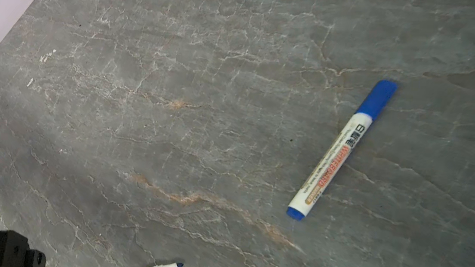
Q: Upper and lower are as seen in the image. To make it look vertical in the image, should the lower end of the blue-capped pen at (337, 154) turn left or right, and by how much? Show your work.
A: Ends: lower (291, 217); upper (390, 80)
Result: Turn it right by 36 degrees.
